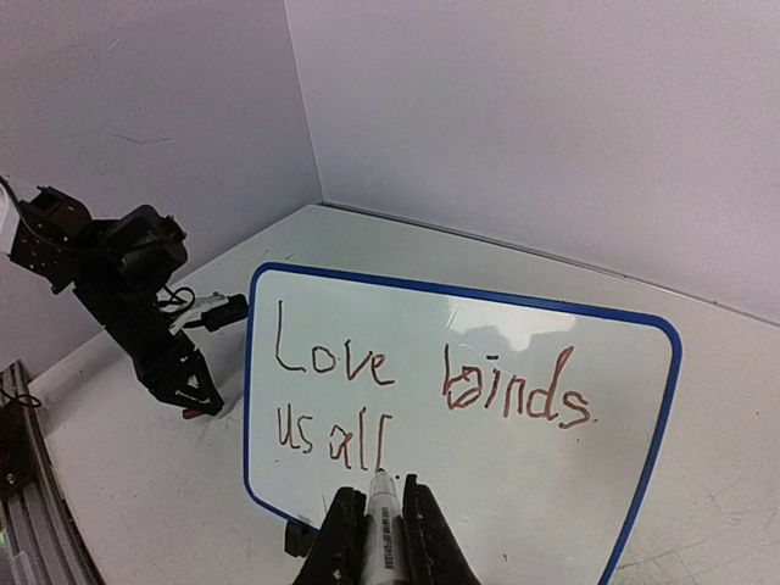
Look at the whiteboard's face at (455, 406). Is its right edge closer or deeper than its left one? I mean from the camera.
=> closer
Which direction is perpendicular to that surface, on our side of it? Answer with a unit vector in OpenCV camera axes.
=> x=-0.45, y=0.04, z=-0.89
